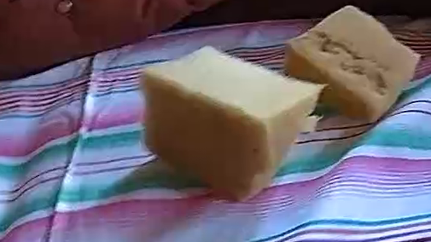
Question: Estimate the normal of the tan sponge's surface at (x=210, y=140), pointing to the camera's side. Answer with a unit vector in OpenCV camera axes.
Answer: [-0.57, 0.48, -0.66]

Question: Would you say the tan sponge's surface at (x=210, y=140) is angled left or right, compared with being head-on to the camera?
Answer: left

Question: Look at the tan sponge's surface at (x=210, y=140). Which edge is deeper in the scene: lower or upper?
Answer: lower

